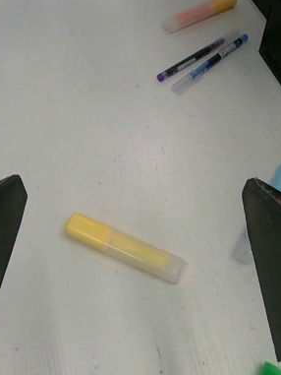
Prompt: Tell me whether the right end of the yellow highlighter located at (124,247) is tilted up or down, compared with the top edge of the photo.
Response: down

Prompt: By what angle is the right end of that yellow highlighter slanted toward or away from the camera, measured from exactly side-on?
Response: 9° toward the camera

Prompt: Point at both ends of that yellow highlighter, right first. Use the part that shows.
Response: (182,274) and (67,221)

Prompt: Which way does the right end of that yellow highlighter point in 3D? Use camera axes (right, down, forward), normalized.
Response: [0.91, 0.38, -0.18]

